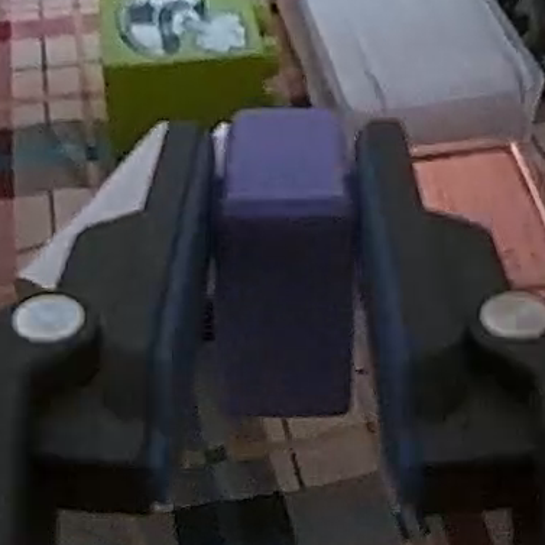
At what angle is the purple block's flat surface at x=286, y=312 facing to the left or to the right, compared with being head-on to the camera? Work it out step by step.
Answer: Normal (right, down, forward): x=0.04, y=0.66, z=-0.75
Result: 4 degrees to the right.
